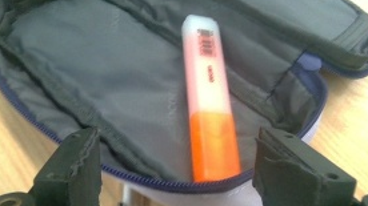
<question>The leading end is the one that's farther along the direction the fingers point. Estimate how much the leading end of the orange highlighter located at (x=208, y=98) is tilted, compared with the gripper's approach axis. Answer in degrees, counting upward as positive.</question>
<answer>47</answer>
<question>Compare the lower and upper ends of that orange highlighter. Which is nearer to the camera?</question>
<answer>Lower.</answer>
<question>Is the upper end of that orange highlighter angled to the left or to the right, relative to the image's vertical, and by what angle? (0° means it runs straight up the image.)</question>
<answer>7° left.</answer>
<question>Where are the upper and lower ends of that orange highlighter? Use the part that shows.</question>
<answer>(x=197, y=13) and (x=218, y=180)</answer>
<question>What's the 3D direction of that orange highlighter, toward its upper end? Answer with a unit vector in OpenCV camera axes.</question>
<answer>x=-0.07, y=-0.86, z=0.50</answer>
